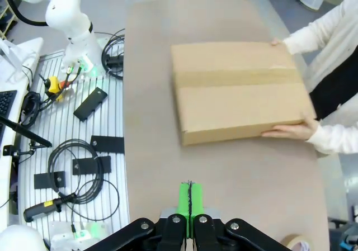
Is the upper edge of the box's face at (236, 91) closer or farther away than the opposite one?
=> farther away
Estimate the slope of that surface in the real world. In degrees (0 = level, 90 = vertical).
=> 1 deg
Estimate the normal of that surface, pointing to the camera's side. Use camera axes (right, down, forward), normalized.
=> x=0.01, y=-0.35, z=-0.94
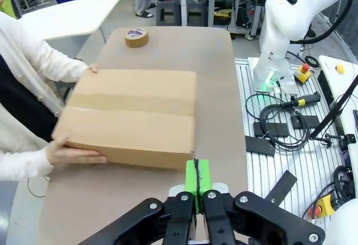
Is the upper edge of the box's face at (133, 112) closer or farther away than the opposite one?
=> farther away
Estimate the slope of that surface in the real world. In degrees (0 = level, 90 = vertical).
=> 0 deg
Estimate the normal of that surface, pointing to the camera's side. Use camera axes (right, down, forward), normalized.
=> x=-0.03, y=-0.53, z=-0.85
